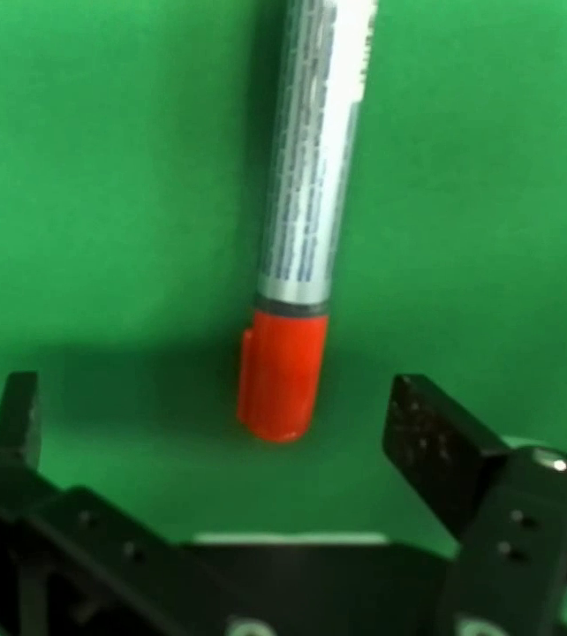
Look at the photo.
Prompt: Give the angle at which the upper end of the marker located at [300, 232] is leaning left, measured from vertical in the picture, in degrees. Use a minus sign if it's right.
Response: -8

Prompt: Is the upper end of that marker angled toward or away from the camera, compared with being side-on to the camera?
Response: toward

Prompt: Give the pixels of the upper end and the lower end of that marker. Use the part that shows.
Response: [331, 0] and [272, 441]

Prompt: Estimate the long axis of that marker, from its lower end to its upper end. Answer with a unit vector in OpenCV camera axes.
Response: [0.12, -0.94, -0.33]

